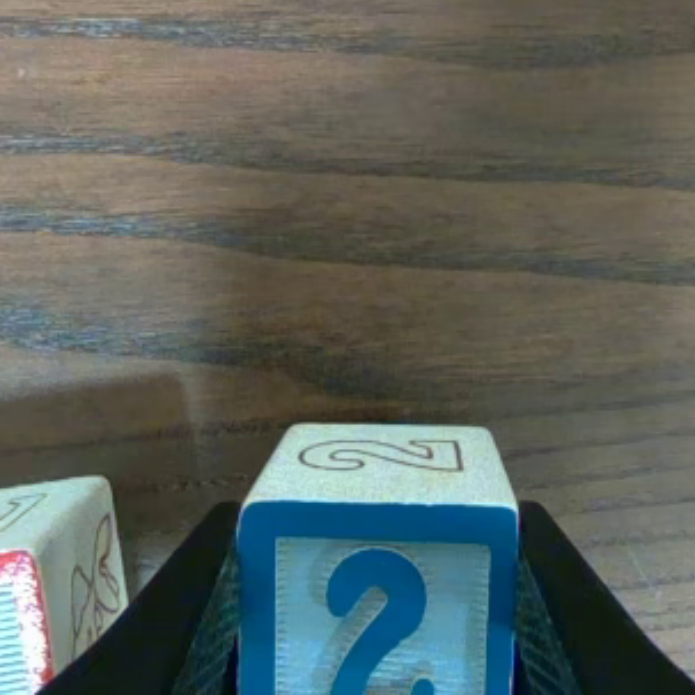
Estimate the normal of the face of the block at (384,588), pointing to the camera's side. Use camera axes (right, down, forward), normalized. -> [-0.04, 0.16, -0.99]
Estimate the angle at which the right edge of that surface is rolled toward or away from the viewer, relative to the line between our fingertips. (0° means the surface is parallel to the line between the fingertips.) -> Toward by 1°
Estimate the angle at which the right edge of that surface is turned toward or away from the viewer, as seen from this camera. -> 0°
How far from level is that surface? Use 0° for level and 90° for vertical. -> 6°
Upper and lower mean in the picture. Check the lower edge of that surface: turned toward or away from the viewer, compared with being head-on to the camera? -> Away
